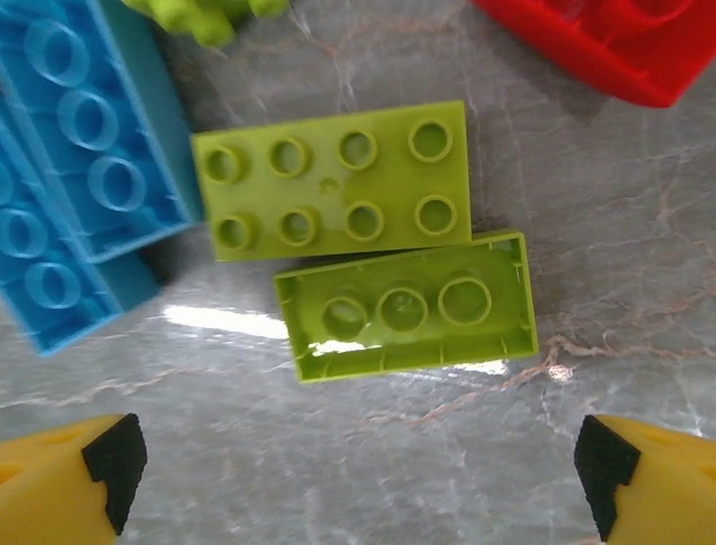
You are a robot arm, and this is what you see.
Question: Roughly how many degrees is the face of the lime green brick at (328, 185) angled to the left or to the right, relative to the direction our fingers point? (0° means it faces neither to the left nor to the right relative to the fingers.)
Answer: To the left by 10°

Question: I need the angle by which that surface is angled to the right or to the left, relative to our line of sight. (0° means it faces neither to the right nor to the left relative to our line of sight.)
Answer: To the left by 14°

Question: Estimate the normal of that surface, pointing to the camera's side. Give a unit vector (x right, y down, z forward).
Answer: [-0.17, 0.25, -0.95]

